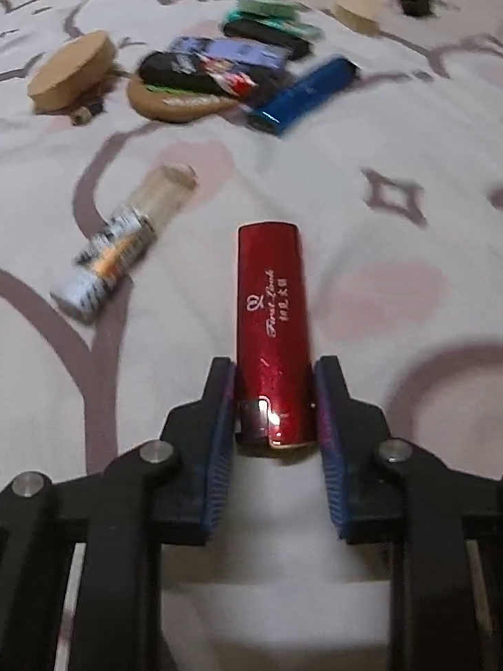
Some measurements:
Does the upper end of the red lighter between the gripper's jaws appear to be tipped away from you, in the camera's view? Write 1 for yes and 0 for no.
1
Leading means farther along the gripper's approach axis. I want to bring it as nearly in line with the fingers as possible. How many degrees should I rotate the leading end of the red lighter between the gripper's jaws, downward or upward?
turn it 40 degrees down
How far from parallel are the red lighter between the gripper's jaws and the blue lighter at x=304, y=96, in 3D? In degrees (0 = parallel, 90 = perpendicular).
39 degrees
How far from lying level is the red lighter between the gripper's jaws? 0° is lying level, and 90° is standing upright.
3 degrees
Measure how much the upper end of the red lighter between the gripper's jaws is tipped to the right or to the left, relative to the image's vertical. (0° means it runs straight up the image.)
2 degrees left
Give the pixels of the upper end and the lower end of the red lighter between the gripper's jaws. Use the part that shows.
x=268, y=221 and x=277, y=451
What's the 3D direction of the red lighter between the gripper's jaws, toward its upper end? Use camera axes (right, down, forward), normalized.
[-0.01, -0.91, 0.41]
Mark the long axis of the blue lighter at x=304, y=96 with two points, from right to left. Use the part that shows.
x=353, y=60 and x=256, y=133
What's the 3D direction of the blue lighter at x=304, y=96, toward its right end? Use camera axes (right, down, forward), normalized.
[0.62, -0.73, 0.30]
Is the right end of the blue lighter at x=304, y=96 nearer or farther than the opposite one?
farther
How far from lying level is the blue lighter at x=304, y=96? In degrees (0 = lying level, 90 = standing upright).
0 degrees
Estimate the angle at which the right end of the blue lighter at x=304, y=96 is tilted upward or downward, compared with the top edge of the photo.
37 degrees up
